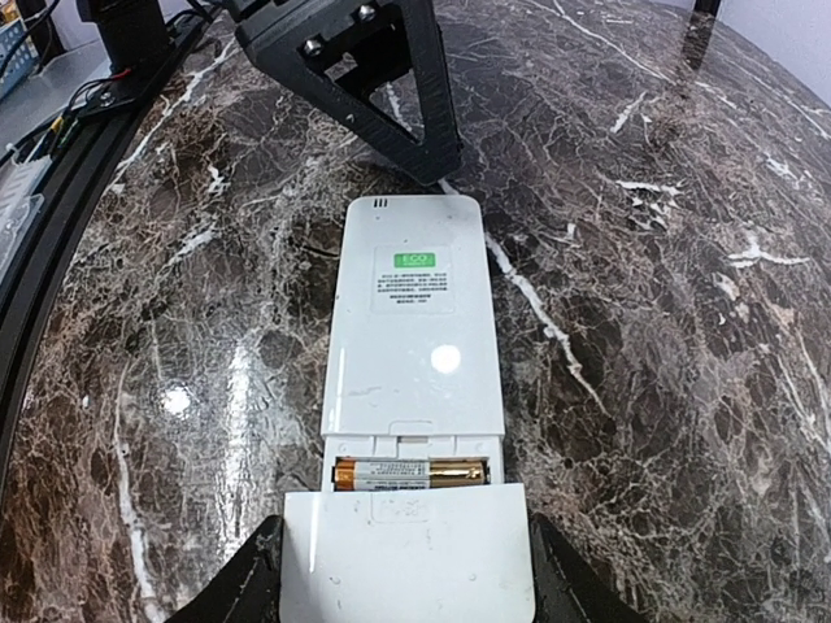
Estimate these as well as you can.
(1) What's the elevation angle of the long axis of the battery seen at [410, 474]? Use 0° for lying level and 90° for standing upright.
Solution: 1°
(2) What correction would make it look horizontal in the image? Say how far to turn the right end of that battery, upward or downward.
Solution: turn it down by 1°
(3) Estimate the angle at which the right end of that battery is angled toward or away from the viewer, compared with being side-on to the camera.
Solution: 0°
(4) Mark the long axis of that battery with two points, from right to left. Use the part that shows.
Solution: [487, 471] and [333, 475]
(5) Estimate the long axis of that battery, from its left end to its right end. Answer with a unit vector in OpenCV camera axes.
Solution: (1.00, -0.02, 0.03)
